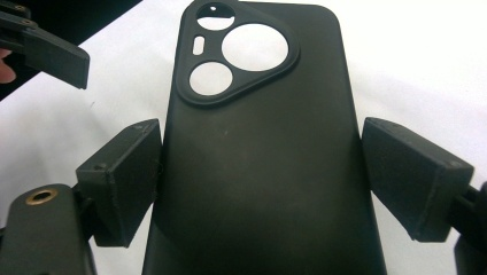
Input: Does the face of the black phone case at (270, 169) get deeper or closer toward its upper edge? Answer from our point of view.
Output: deeper
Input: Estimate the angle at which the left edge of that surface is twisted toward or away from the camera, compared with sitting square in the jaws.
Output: 0°
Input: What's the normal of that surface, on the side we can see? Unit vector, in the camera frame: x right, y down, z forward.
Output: (0.01, -0.35, -0.94)
